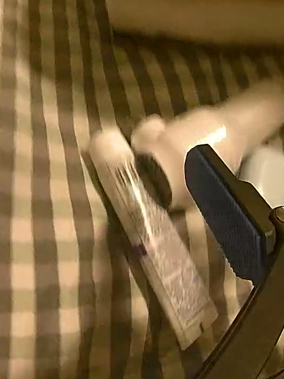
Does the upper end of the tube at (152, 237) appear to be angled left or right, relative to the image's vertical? Left.
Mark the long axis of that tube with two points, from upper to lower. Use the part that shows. (98, 132) and (204, 339)
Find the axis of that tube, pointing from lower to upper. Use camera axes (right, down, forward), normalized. x=-0.47, y=-0.88, z=0.02
